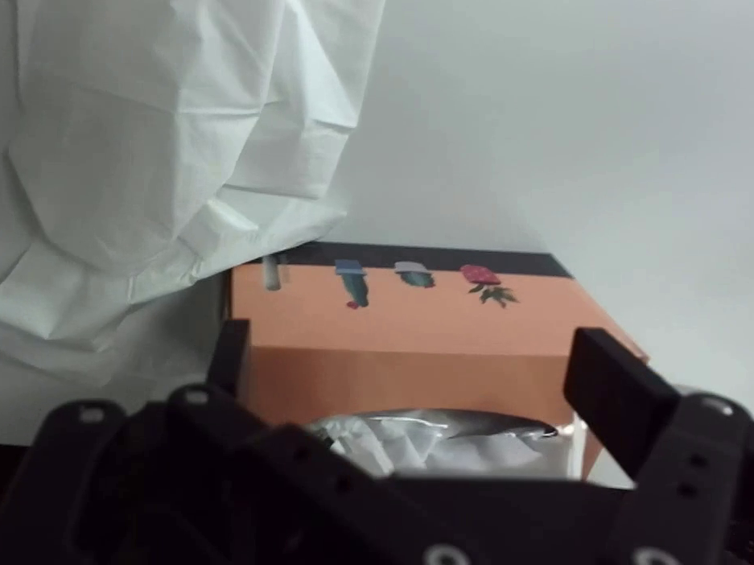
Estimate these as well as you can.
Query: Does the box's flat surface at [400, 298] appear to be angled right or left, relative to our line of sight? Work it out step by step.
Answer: Normal (right, down, forward): x=0.15, y=-0.86, z=-0.48
Result: Right
